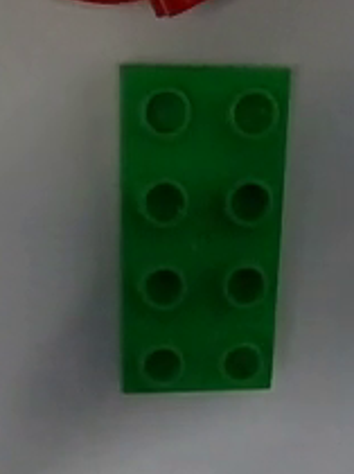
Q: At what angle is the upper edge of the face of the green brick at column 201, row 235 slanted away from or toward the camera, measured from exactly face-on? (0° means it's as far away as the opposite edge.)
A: toward the camera by 11°
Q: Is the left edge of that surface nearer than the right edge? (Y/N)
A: Y
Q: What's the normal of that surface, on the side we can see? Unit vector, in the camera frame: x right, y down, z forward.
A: (0.15, 0.19, -0.97)
